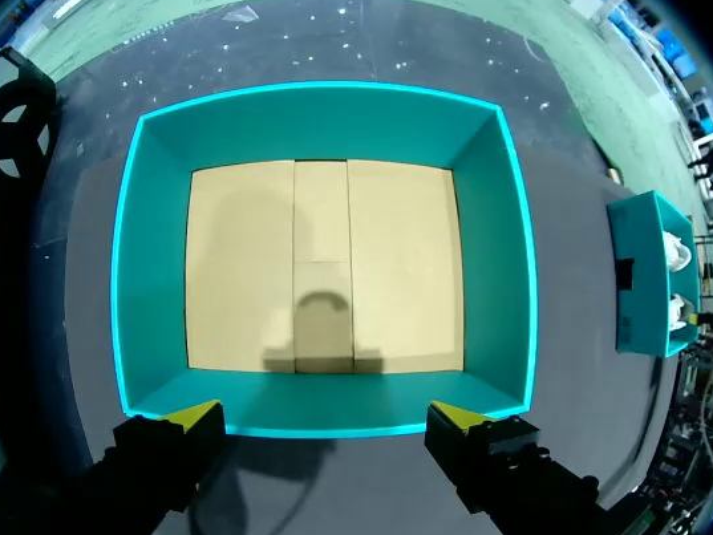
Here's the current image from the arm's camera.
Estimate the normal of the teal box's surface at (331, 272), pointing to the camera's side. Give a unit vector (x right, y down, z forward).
[0.10, -0.11, -0.99]

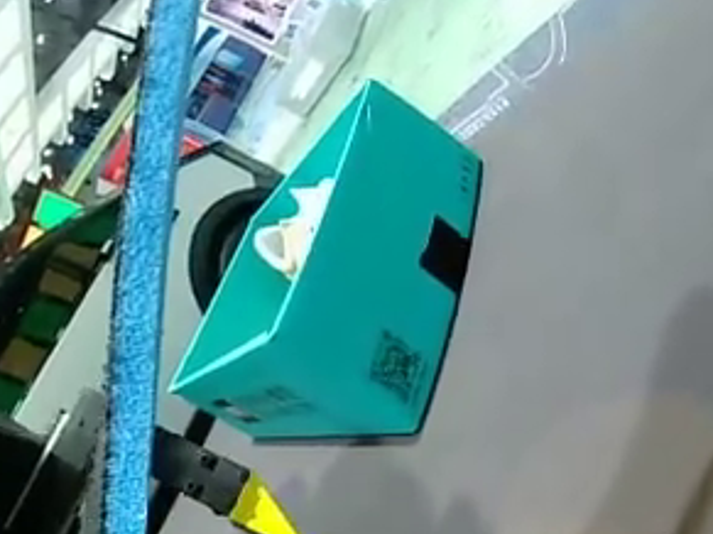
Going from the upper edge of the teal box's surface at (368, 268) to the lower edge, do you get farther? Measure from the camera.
No.

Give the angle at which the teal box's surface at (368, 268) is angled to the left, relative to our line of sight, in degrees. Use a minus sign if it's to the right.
-35

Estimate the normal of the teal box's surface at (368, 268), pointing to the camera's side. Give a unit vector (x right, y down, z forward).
[0.53, -0.32, -0.79]

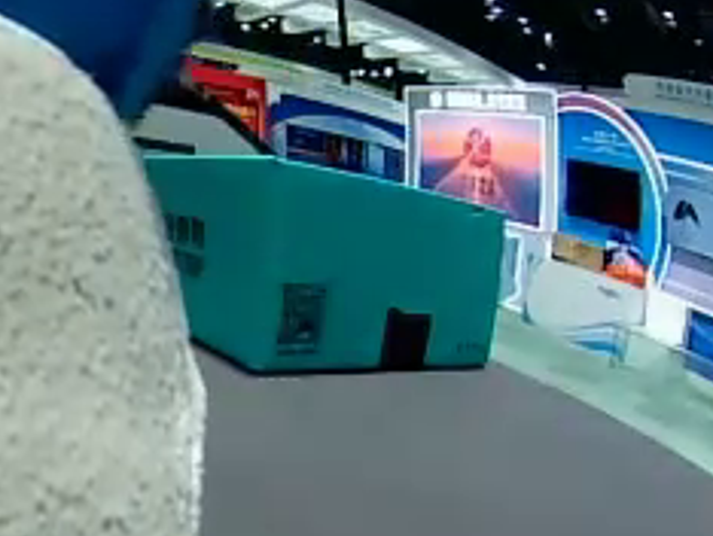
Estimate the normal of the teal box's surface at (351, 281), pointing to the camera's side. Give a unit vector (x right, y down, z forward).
[0.68, 0.16, -0.71]

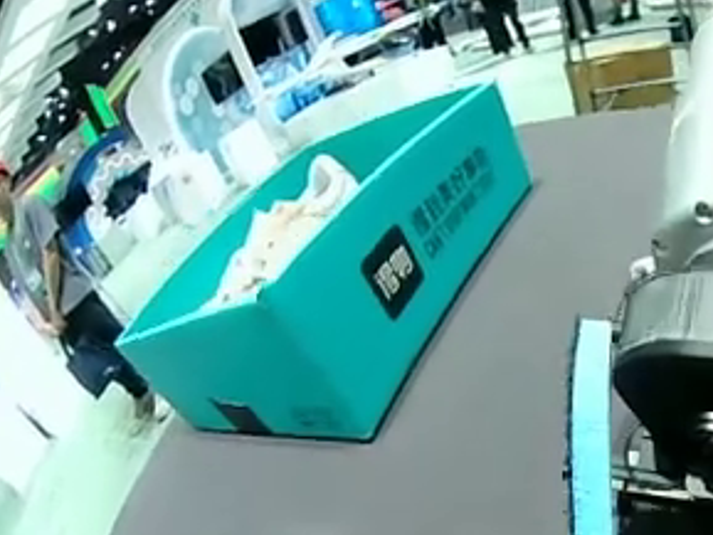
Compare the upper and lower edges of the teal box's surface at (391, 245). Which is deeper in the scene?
Upper.

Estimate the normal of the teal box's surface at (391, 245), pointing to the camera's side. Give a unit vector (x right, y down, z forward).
[0.69, -0.11, -0.72]

